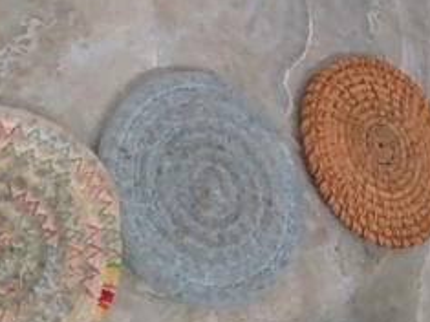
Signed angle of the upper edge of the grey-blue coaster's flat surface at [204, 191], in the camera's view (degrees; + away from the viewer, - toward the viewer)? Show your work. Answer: Normal (right, down, forward): [0.49, -0.29, -0.82]
Result: 17
